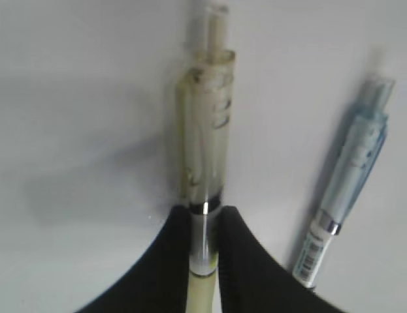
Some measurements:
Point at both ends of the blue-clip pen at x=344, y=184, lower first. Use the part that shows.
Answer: x=300, y=284 and x=391, y=79
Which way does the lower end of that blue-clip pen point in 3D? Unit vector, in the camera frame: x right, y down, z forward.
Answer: [-0.20, 0.88, 0.43]
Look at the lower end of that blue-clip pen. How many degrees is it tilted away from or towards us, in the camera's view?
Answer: Away from us by 25 degrees.
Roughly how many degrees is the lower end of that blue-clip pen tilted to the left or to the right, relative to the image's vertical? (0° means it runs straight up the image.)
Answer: To the left by 24 degrees.
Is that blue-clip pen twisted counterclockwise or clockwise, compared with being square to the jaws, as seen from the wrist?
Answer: Clockwise.
